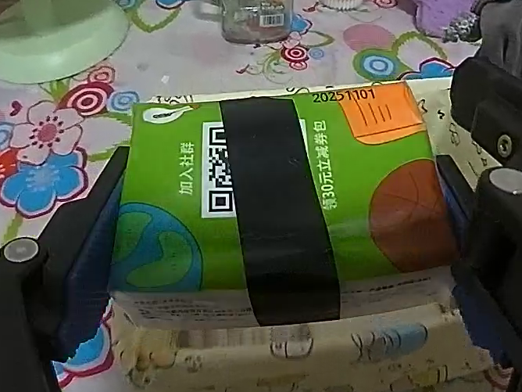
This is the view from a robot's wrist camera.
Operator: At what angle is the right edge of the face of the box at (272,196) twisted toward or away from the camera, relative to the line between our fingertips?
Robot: 1° away from the camera
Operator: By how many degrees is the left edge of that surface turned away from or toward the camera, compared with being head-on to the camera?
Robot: 2° toward the camera
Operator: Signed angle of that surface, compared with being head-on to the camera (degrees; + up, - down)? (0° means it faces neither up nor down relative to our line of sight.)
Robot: 26
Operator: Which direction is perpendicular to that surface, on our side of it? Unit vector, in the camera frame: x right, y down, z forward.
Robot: (0.01, -0.43, -0.90)
